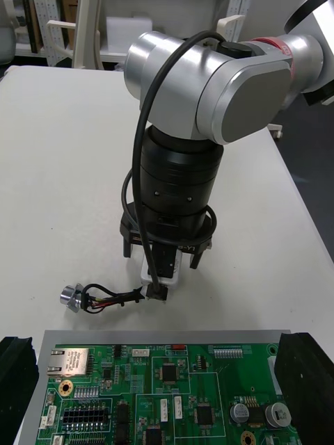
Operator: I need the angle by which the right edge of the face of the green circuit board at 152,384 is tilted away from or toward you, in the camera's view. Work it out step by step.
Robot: Normal (right, down, forward): (0.09, -0.63, -0.77)
Result: away by 3 degrees
